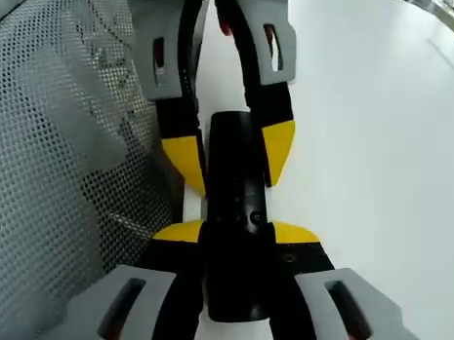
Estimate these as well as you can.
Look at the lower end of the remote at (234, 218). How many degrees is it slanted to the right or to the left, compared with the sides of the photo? 0°
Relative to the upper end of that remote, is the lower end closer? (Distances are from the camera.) yes
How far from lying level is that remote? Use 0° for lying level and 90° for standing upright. 5°
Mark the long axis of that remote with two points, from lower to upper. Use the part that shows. (234, 322) and (235, 111)
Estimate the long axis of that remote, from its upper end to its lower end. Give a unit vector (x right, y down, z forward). x=-0.03, y=0.87, z=-0.48
